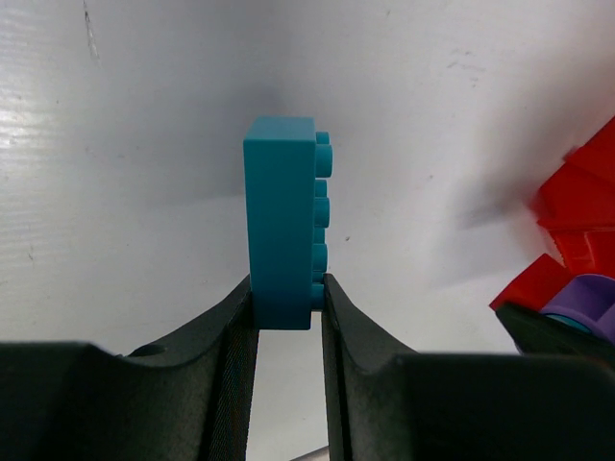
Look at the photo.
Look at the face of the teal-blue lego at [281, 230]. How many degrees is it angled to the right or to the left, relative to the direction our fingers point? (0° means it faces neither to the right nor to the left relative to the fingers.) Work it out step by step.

Normal (right, down, forward): (0.04, 0.45, -0.89)
Fingers: (0.01, -0.77, 0.64)
Result: 3° to the right

